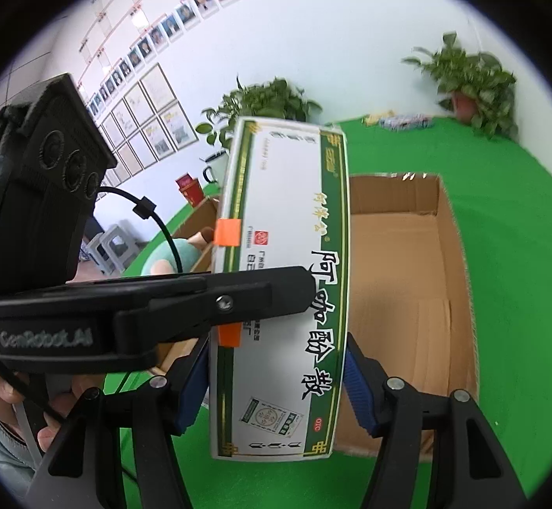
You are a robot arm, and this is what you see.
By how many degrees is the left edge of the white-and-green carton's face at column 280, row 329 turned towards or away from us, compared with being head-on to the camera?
Towards us by 8°.
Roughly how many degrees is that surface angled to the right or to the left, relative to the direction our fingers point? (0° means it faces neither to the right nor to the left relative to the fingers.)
To the right by 7°.
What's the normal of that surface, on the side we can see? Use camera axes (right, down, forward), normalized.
x=0.11, y=-0.20, z=-0.97
